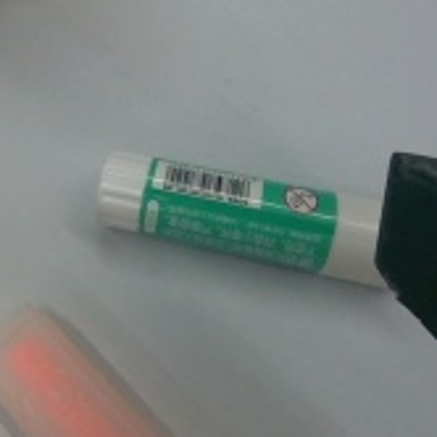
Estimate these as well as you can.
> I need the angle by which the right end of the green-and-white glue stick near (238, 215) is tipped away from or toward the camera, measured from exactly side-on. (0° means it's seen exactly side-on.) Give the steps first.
Ends: right (392, 249); left (99, 185)
Axis, left to right (right, down, forward): [0.98, 0.21, 0.04]
Result: Away by 4 degrees.
